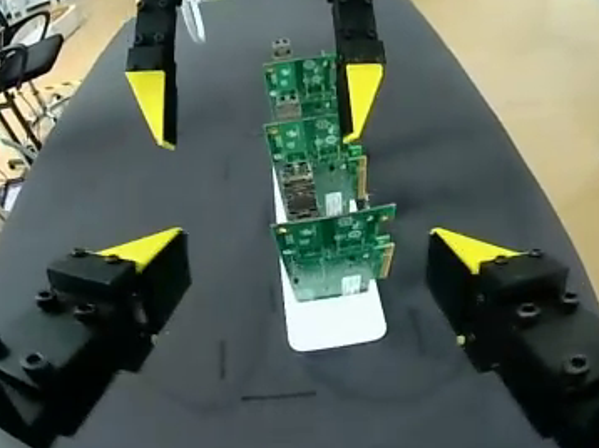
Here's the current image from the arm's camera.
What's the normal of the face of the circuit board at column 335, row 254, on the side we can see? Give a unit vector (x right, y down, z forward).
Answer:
x=0.12, y=0.82, z=-0.56
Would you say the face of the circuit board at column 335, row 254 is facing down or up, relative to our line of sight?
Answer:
down
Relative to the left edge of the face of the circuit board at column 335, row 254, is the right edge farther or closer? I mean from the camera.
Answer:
farther
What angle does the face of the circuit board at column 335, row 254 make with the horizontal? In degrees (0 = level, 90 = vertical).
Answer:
88°
